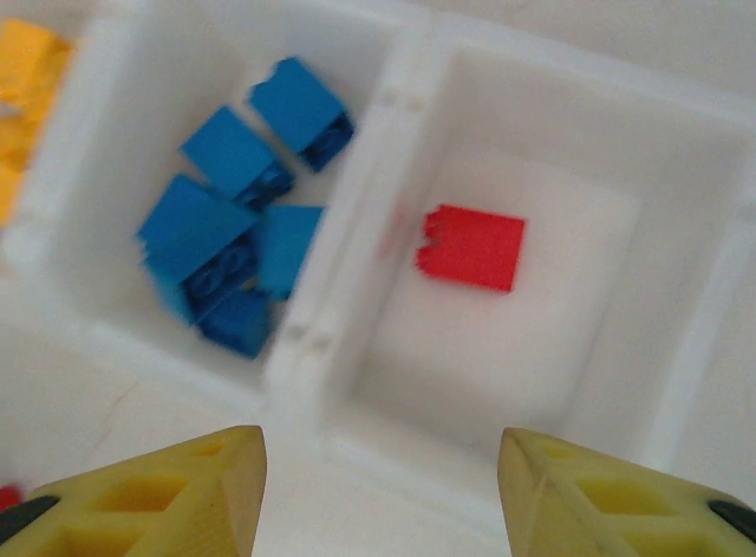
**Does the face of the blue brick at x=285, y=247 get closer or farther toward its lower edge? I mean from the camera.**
closer

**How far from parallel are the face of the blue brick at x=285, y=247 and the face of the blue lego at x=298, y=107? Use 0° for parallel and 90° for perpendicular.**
2°

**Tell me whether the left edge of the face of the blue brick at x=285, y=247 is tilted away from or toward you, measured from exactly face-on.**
away

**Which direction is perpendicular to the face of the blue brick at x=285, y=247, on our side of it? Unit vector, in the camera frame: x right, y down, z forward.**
[-0.13, -0.10, -0.99]

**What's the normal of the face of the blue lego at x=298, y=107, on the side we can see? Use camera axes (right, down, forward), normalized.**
[-0.10, -0.11, -0.99]

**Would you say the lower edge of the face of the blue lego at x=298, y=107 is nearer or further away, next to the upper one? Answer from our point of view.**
nearer

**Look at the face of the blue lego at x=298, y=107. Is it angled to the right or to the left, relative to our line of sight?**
left

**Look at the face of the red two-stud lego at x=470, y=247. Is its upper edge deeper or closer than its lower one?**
deeper

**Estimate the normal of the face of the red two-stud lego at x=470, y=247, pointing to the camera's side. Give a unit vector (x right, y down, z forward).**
[-0.15, -0.08, -0.99]

